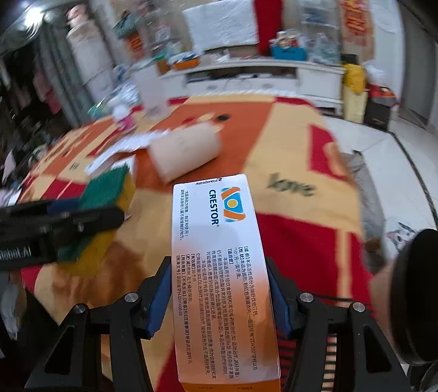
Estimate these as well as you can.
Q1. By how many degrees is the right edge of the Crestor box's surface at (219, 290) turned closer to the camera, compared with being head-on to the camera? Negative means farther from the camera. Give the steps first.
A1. Normal (right, down, forward): (-0.13, -0.61, -0.78)
Result: 7

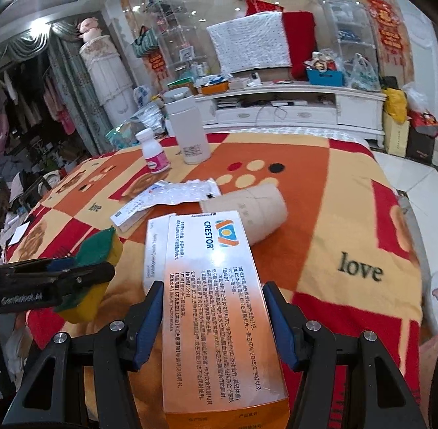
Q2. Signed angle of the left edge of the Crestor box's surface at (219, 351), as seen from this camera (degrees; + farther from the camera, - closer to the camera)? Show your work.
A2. Normal (right, down, forward): (-0.08, -0.79, -0.61)
Result: 4

